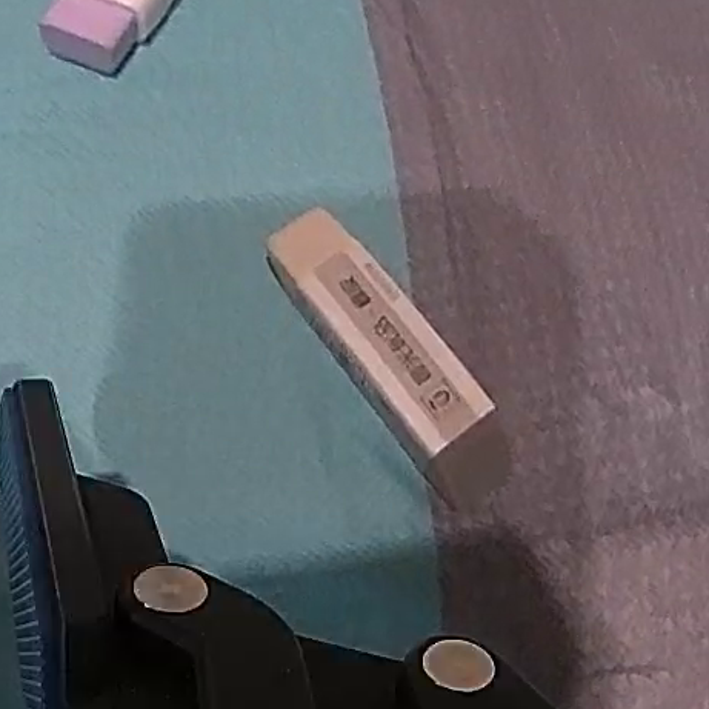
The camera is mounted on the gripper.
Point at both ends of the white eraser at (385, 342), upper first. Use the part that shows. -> (290, 220) and (476, 466)
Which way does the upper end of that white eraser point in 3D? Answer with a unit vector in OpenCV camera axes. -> x=-0.59, y=-0.77, z=0.26
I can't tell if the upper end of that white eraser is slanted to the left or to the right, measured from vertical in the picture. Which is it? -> to the left
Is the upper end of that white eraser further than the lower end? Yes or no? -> yes
